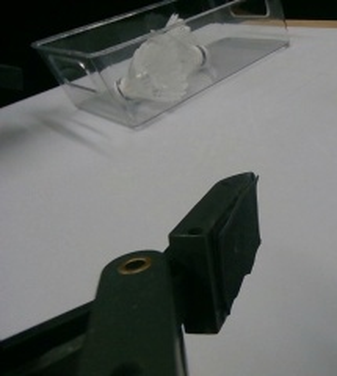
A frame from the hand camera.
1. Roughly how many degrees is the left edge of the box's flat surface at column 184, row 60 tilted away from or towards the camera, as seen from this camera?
Towards by 36°
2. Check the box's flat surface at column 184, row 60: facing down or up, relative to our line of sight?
Down
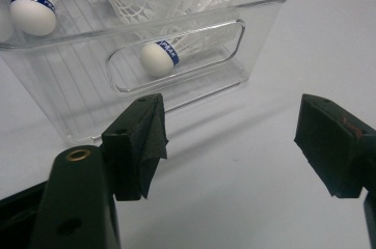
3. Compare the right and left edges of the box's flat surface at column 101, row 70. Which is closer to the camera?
Left
